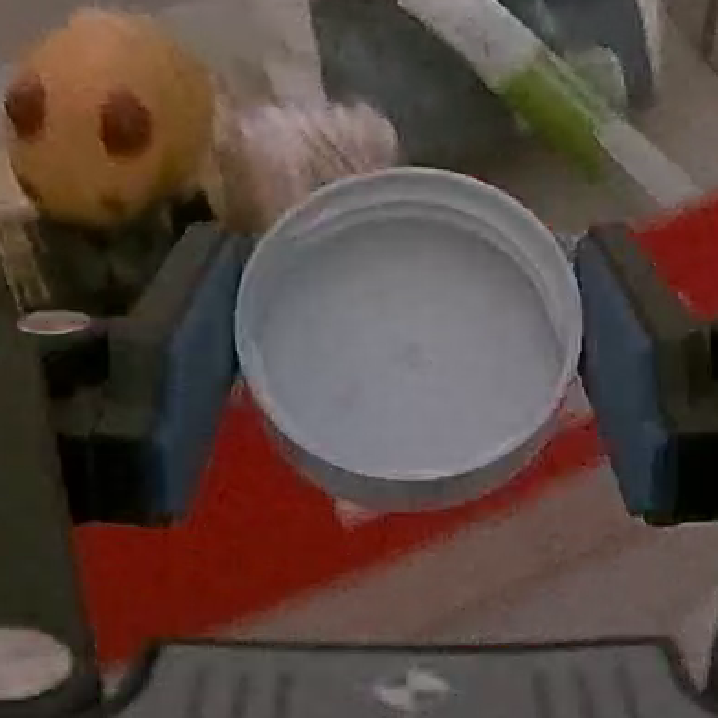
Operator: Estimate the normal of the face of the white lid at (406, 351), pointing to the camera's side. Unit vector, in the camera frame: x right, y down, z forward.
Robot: (-0.16, -0.35, -0.92)
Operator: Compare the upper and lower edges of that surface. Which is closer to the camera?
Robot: lower
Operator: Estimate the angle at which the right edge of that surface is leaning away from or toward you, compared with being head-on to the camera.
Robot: 8° toward
